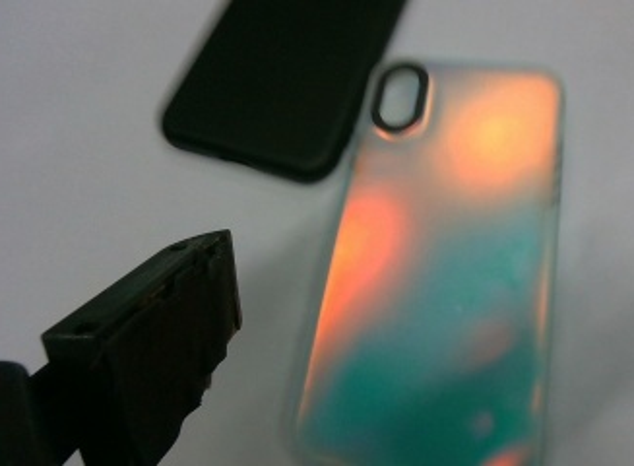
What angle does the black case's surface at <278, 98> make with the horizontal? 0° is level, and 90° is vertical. 0 deg.
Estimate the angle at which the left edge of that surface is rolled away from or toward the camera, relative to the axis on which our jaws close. Away by 4 deg.
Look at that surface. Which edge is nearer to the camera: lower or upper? Lower.
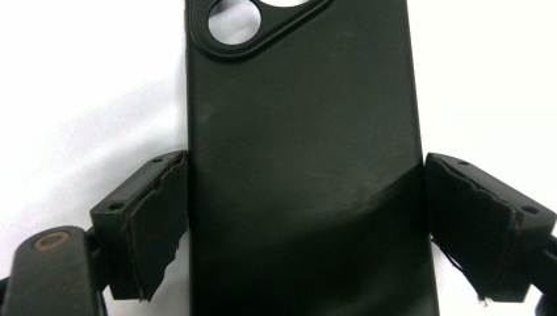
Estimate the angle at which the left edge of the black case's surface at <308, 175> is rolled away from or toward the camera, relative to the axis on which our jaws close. Away by 2 deg.
